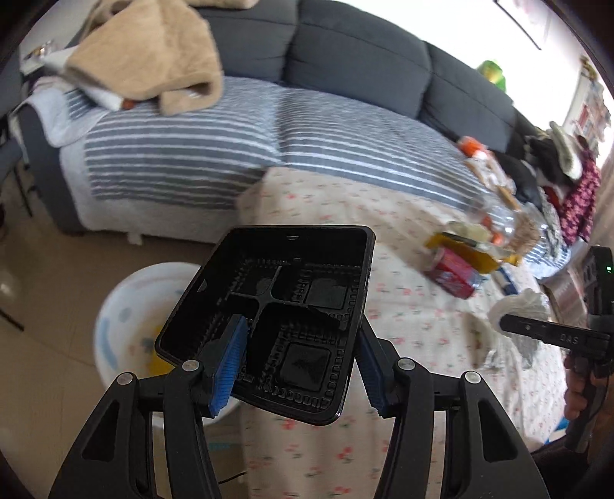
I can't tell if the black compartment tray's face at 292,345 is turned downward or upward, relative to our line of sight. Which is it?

Up

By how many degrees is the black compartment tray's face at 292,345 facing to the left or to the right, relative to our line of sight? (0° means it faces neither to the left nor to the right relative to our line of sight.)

14 deg left

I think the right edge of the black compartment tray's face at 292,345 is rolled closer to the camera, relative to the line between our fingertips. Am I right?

Yes

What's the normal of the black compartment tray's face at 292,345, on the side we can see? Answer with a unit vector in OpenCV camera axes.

(-0.18, -0.74, -0.64)

